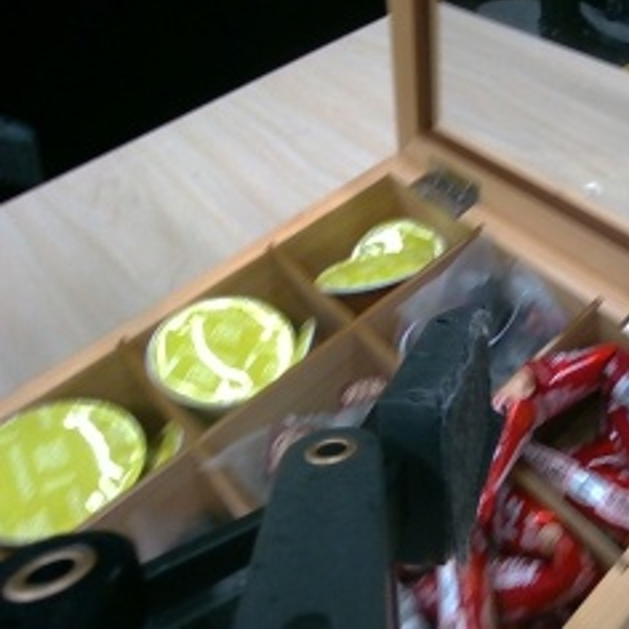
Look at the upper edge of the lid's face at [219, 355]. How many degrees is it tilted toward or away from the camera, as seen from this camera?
Away from the camera by 33 degrees.
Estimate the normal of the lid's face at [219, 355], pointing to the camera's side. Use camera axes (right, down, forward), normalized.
x=0.00, y=-0.60, z=-0.80
